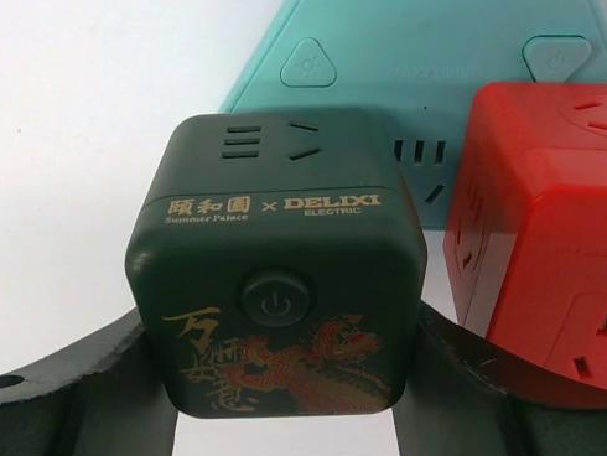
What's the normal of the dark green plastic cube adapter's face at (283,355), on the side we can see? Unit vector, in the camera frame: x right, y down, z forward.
(0.01, 0.50, -0.86)
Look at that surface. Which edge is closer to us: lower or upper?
Upper.
